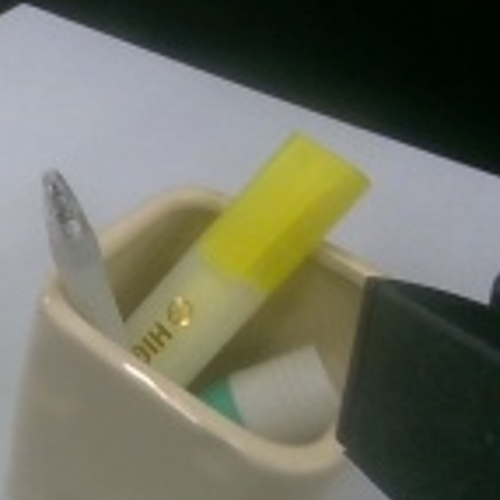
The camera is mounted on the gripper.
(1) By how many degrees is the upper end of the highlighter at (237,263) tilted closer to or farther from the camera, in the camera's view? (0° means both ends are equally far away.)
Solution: 7° closer
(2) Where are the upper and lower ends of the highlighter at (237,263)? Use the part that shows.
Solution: (337,154) and (144,364)
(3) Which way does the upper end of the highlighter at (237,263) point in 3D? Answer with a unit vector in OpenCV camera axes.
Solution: x=0.64, y=-0.76, z=-0.09
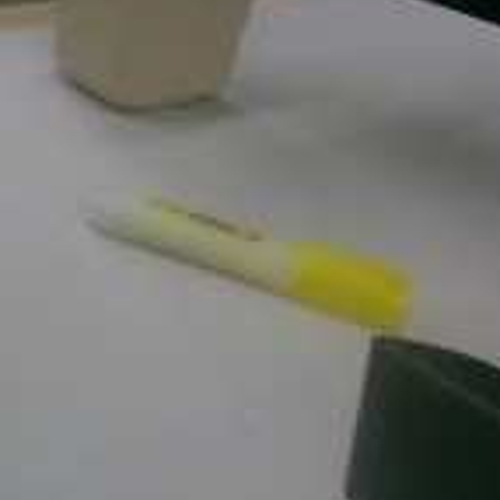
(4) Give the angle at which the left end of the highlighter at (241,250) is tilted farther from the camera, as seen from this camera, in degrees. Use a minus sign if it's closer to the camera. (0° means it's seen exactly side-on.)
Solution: 3
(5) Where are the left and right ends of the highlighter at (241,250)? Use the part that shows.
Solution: (92,203) and (409,304)
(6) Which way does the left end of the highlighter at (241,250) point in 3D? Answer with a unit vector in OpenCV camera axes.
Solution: x=-0.94, y=-0.33, z=0.04
